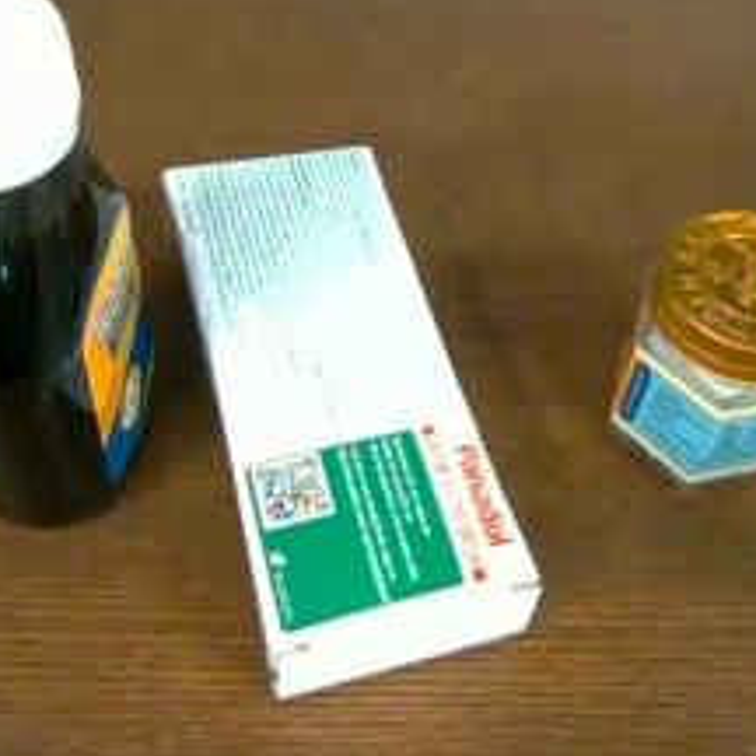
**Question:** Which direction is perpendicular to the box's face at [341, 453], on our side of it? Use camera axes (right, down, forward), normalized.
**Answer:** (0.06, -0.55, -0.83)

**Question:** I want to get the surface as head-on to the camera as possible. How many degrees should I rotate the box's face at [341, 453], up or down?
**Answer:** turn it 30 deg down

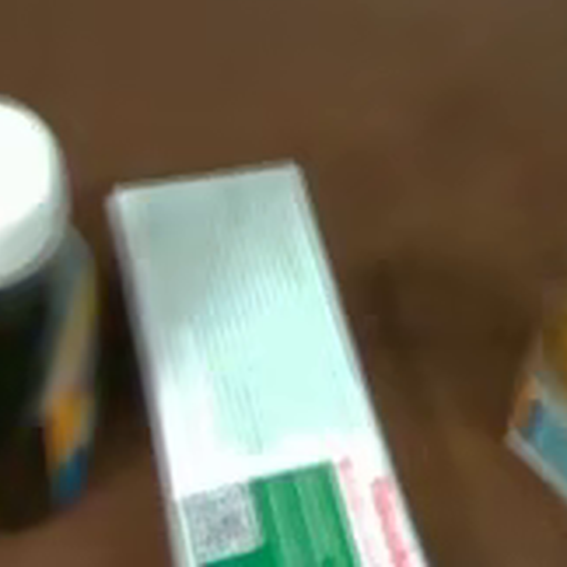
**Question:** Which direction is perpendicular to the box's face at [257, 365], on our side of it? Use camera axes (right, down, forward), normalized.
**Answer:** (0.06, -0.55, -0.83)

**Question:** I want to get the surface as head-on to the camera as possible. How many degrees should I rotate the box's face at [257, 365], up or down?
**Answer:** turn it 30 deg down

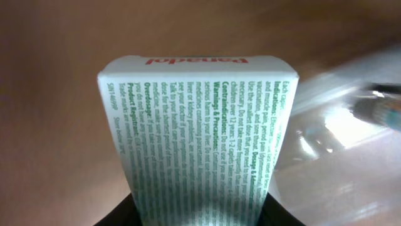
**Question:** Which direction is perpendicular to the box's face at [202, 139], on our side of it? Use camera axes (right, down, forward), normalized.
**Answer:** (-0.01, 0.40, -0.91)

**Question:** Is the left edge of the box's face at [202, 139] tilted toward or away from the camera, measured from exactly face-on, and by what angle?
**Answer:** 0 deg

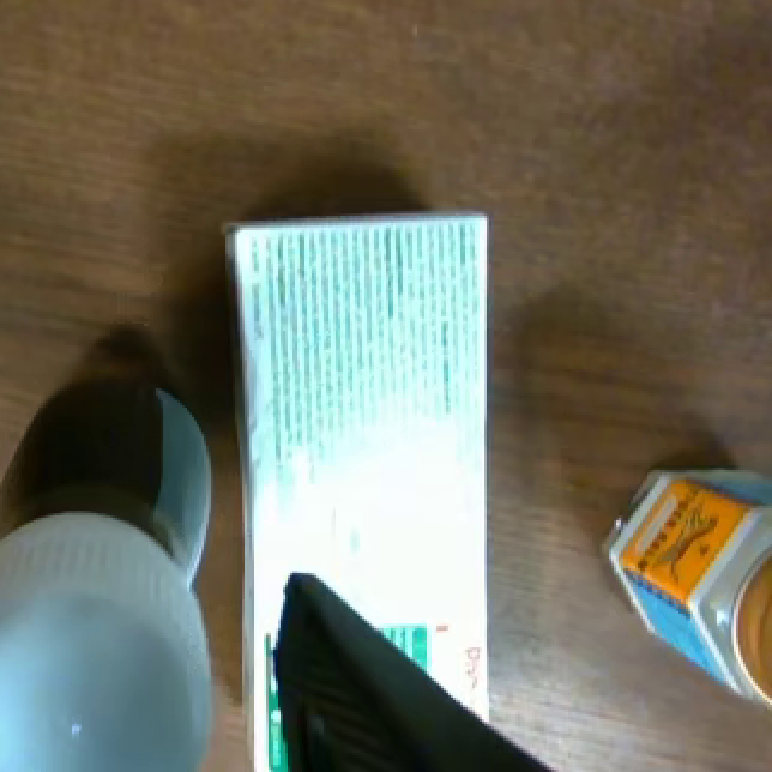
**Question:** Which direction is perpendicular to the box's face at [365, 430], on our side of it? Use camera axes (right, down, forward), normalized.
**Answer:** (0.31, 0.14, -0.94)

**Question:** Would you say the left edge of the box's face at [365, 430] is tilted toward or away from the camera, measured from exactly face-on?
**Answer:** toward

